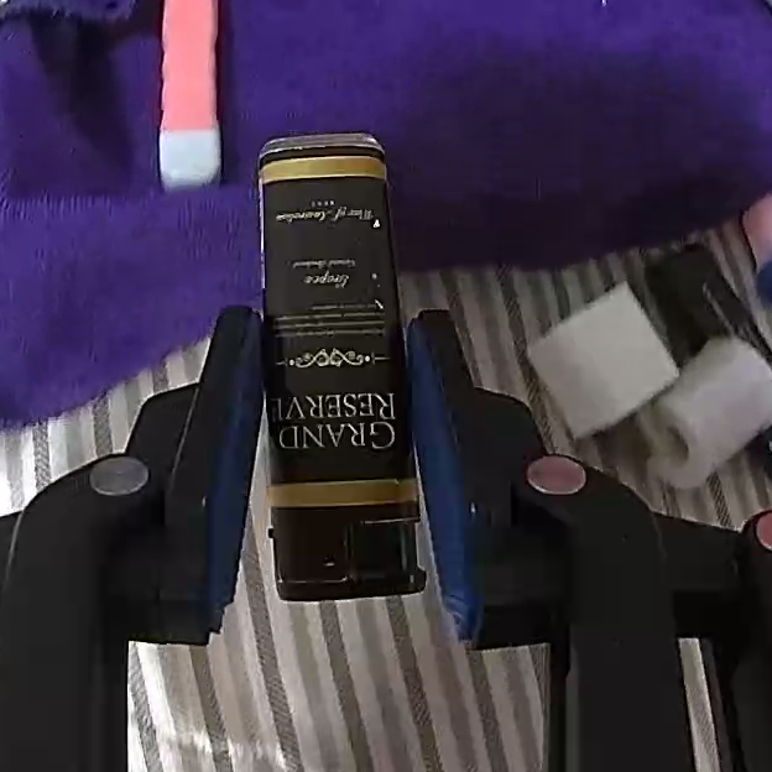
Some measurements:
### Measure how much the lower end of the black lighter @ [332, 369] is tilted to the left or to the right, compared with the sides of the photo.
3° right

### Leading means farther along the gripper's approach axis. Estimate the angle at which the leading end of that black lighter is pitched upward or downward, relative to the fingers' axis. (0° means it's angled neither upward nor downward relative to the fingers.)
50° up

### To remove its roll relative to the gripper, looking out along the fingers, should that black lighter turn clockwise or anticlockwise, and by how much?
Turn it 4° clockwise

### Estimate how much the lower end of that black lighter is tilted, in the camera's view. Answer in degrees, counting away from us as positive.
-8

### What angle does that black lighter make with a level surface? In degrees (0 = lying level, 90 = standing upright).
6°

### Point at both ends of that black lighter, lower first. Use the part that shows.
[343, 600] and [321, 135]

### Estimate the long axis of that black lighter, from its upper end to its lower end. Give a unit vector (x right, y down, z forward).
(0.07, 0.99, -0.10)

